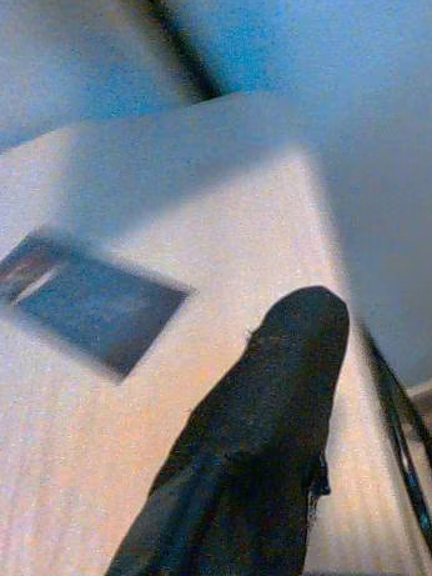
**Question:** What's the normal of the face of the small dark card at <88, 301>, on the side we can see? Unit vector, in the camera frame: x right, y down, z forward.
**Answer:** x=-0.44, y=-0.61, z=-0.66

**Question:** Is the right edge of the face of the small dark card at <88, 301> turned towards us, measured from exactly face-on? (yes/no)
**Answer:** yes

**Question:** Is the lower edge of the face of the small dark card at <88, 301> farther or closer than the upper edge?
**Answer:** closer

